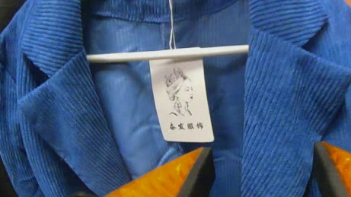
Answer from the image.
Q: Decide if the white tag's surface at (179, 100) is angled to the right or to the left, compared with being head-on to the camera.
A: left
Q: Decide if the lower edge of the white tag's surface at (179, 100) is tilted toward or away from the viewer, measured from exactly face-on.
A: away
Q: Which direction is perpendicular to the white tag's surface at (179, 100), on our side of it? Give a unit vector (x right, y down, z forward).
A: [-0.27, 0.22, -0.94]
